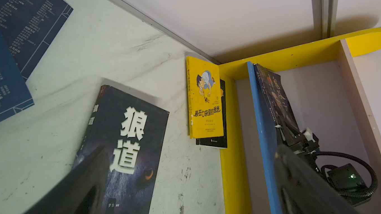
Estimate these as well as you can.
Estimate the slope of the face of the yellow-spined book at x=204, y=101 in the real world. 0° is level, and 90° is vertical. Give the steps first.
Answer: Normal (right, down, forward): x=0.73, y=-0.11, z=-0.67
Up: x=0.83, y=-0.10, z=-0.55
Result: 9 deg.
